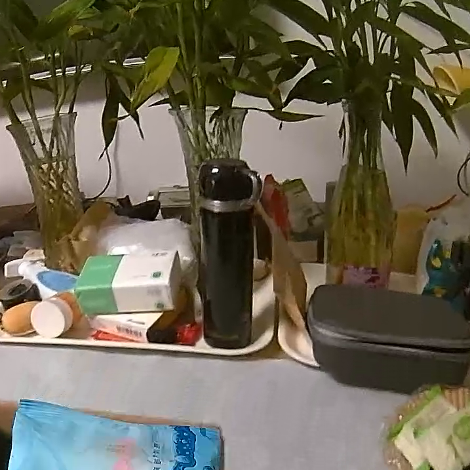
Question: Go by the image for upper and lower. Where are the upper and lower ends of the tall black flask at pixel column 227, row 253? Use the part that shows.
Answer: column 225, row 159 and column 225, row 348

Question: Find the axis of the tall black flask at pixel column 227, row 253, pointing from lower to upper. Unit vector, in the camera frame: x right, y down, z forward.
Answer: (0.02, -0.94, -0.35)

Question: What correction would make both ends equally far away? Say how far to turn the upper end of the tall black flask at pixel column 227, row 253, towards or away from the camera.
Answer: Turn it away from the camera by 24 deg.

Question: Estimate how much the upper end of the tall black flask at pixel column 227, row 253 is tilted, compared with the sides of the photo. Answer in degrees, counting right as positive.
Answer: 0

